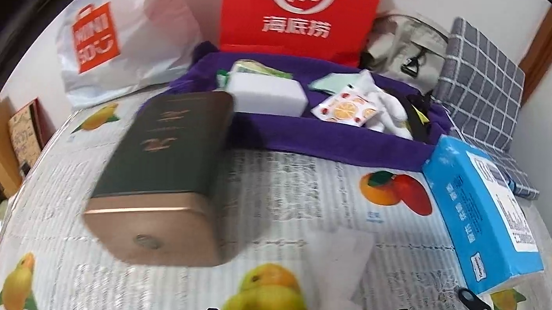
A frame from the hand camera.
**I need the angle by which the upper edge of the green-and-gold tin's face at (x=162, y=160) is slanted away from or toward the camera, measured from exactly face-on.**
50° away.

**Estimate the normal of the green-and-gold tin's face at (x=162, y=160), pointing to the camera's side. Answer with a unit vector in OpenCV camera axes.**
(0.11, -0.75, -0.65)

